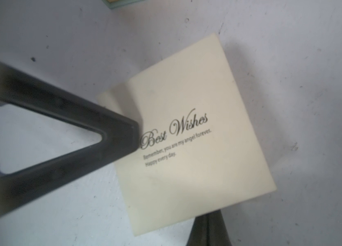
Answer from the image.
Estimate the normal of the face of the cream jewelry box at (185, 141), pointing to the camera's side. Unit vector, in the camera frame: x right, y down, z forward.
[-0.36, -0.10, -0.93]
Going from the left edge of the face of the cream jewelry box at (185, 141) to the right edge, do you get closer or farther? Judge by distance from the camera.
Closer.
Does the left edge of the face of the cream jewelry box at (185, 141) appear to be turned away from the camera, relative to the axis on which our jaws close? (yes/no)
Yes.
